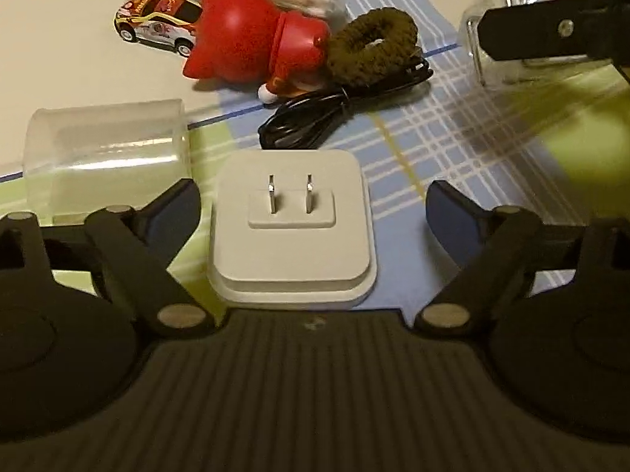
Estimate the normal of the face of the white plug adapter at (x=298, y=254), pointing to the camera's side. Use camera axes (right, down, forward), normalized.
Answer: [0.02, -0.37, -0.93]
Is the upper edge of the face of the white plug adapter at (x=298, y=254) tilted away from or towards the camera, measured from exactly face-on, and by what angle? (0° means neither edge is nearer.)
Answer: away from the camera by 19 degrees
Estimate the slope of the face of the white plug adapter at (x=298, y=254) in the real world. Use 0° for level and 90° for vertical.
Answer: 3 degrees
